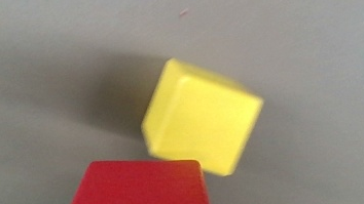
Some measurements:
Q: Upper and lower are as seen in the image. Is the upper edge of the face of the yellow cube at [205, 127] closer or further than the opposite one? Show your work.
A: Normal (right, down, forward): (0.21, 0.27, -0.94)
Result: closer
